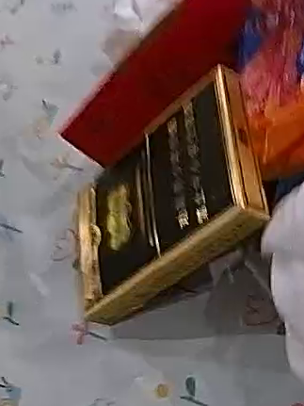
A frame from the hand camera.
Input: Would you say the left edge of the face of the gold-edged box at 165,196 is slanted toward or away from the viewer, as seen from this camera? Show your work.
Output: Normal (right, down, forward): x=-0.78, y=-0.25, z=-0.57
Result: Away from the viewer
